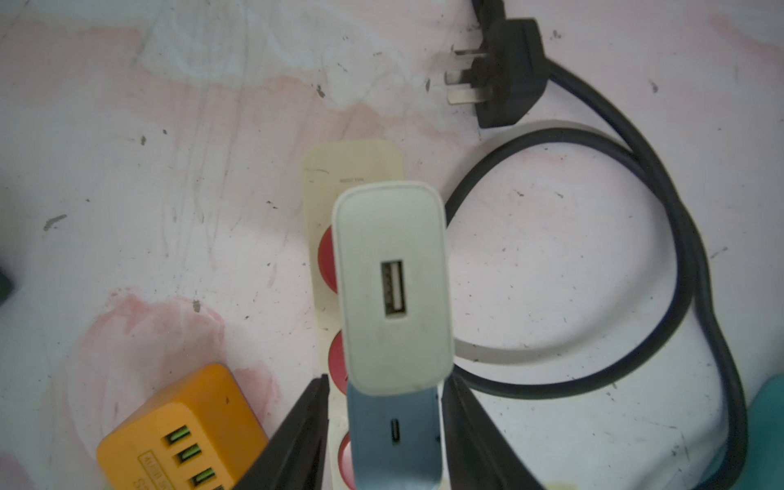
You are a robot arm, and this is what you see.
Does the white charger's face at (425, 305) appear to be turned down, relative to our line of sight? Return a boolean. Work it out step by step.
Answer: Normal (right, down, forward): (0.07, 0.08, -0.99)
Result: true
